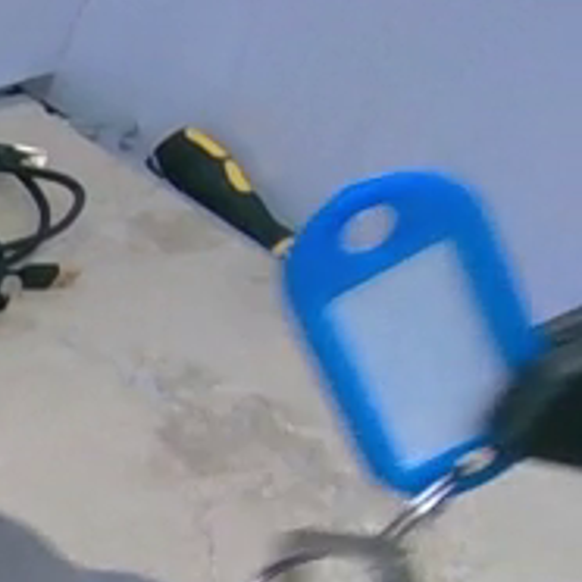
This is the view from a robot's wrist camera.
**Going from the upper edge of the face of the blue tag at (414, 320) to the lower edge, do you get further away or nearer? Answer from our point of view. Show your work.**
Normal (right, down, forward): x=0.41, y=0.22, z=-0.88
Result: further away

